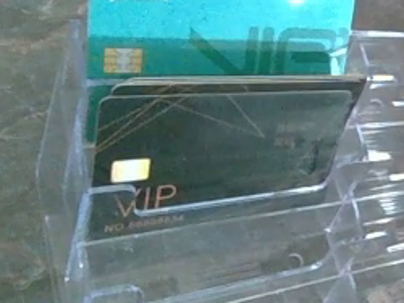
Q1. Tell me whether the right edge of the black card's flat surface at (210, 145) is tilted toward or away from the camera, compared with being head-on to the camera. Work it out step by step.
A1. Normal (right, down, forward): x=0.29, y=0.55, z=-0.78
Result: away from the camera

